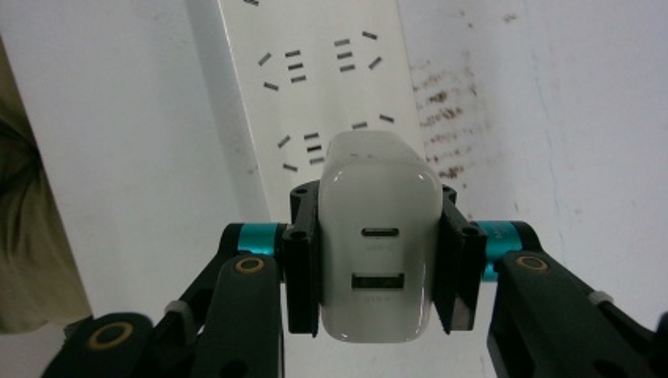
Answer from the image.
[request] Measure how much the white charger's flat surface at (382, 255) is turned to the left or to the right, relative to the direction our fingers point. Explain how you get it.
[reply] Normal (right, down, forward): x=0.00, y=0.27, z=-0.96
Fingers: x=-0.01, y=-0.31, z=0.95
Result: 0°
